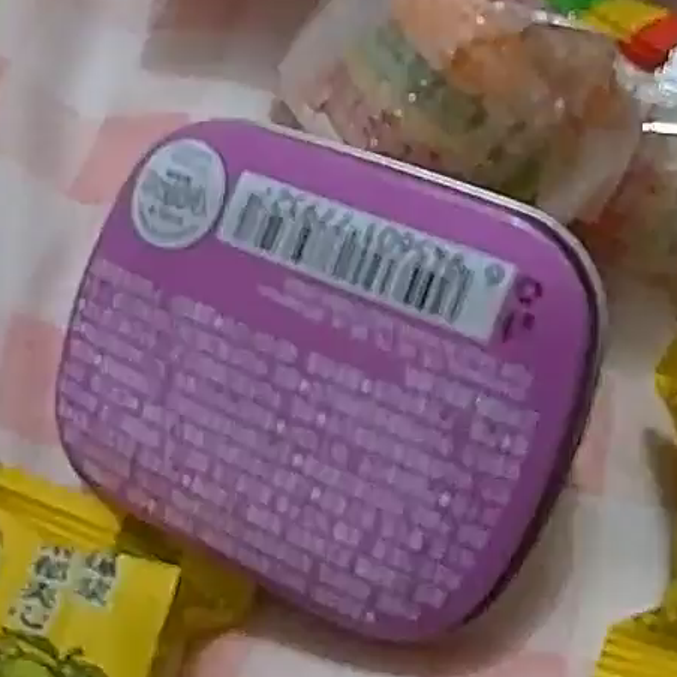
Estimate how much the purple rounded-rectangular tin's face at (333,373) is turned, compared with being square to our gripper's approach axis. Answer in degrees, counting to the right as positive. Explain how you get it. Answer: Normal (right, down, forward): (-0.32, -0.12, -0.94)
Fingers: (0.08, -0.36, 0.93)
Result: -16
